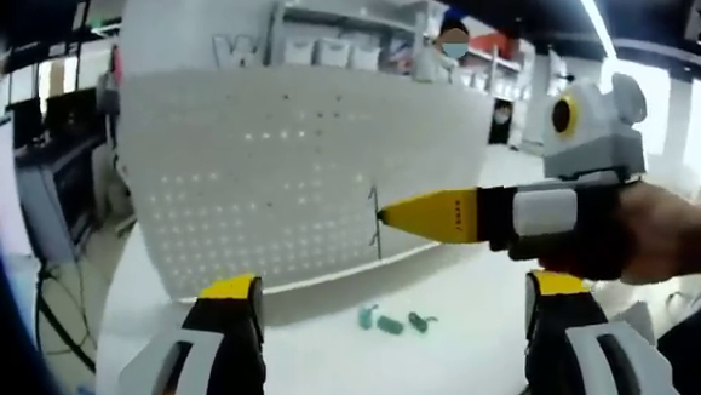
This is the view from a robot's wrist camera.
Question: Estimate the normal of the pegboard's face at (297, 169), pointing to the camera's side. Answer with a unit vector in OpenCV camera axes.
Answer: x=0.44, y=0.40, z=-0.80

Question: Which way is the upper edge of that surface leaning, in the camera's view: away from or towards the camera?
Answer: towards the camera

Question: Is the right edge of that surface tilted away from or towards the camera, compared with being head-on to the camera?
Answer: away from the camera

